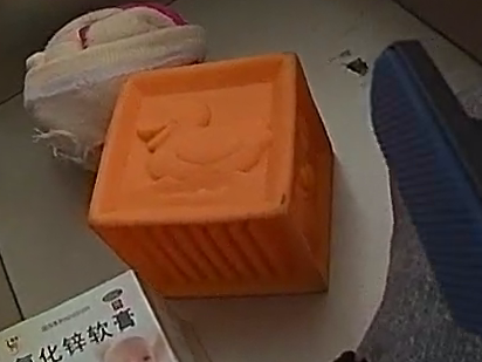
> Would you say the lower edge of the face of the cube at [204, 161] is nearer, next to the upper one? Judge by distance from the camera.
Yes.
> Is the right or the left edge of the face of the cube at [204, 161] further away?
Left.
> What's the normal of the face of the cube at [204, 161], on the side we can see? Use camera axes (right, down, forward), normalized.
[-0.30, -0.54, -0.79]
